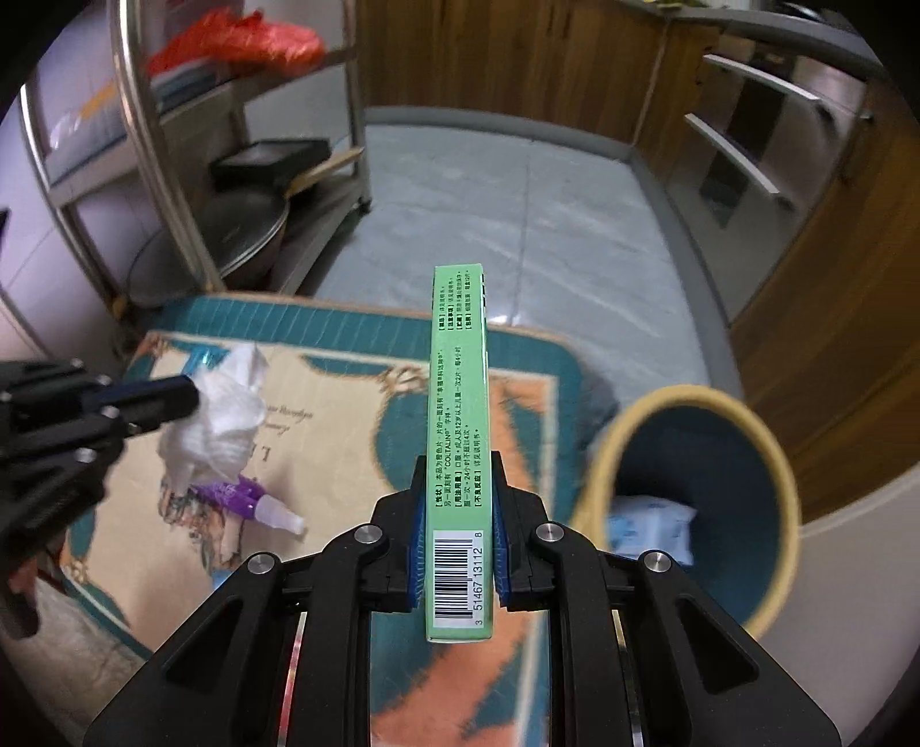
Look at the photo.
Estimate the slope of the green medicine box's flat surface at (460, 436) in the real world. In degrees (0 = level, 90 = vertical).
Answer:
9 deg
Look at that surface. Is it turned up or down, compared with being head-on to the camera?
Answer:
up
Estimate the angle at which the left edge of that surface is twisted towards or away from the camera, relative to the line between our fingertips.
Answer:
6 deg away from the camera
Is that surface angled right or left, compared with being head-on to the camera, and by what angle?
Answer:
6 deg left
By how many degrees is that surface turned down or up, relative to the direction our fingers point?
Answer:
39 deg up
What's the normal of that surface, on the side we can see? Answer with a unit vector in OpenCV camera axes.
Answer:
[-0.10, -0.42, -0.90]
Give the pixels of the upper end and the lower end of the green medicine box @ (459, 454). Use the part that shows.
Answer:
(461, 263) and (457, 643)
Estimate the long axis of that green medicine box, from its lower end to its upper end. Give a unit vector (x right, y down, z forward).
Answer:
[0.01, -0.90, 0.43]
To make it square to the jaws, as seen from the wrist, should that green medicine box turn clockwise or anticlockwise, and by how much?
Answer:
turn it 1 deg anticlockwise
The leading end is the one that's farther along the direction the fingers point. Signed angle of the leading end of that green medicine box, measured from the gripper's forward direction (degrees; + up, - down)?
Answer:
51
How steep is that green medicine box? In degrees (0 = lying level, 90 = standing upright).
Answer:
7 deg
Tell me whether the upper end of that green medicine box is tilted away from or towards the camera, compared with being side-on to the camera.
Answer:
away from the camera
